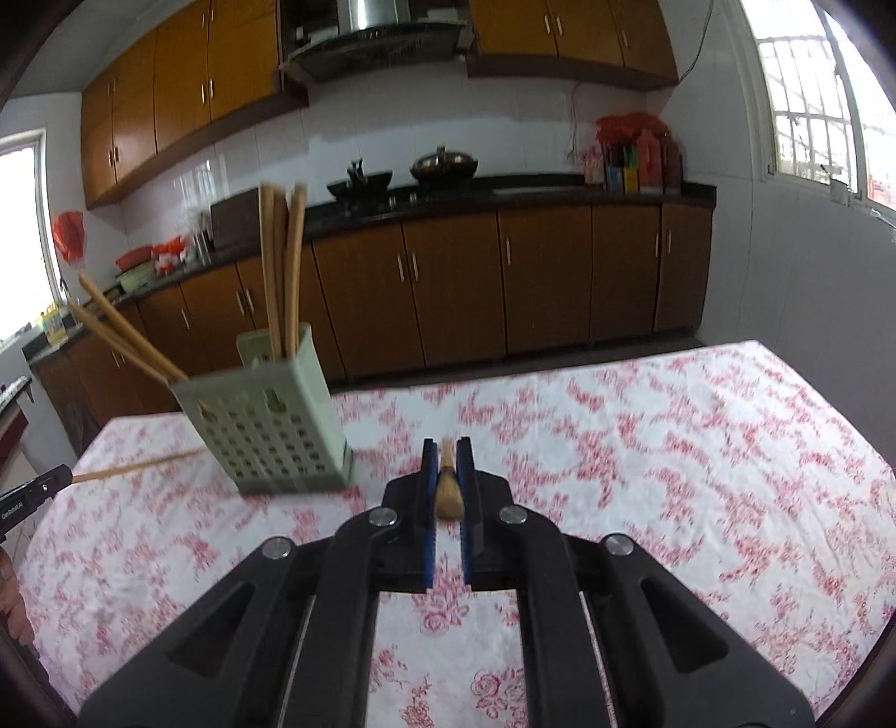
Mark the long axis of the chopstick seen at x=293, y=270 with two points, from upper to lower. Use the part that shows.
x=300, y=184 and x=292, y=357
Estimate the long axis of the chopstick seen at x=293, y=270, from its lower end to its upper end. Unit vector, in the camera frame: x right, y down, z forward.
(0.31, -0.64, -0.70)
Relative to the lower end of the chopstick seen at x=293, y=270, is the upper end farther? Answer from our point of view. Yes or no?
No.
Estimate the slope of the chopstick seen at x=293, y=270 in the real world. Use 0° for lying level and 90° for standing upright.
60 degrees.
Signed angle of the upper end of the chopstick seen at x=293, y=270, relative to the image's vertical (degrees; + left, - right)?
-3
